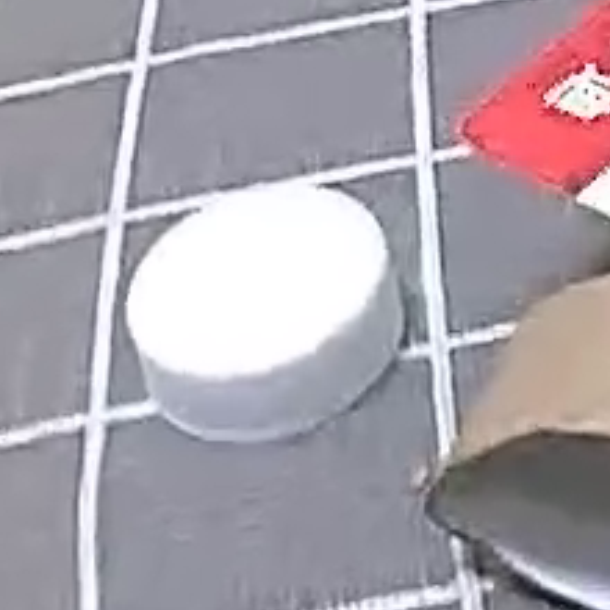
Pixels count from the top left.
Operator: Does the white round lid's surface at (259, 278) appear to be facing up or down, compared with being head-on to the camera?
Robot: Up.
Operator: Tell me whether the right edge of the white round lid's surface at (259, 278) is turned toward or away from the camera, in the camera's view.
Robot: Toward the camera.
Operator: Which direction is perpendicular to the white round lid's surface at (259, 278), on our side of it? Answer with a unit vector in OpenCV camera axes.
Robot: x=-0.24, y=-0.70, z=-0.67
